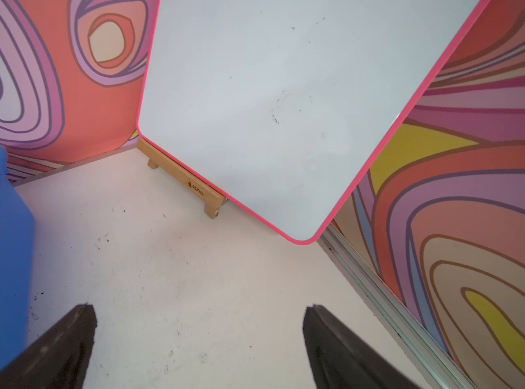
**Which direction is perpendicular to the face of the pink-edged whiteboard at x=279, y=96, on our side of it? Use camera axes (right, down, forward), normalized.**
(-0.34, 0.22, -0.91)

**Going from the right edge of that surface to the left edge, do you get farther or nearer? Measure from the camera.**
farther

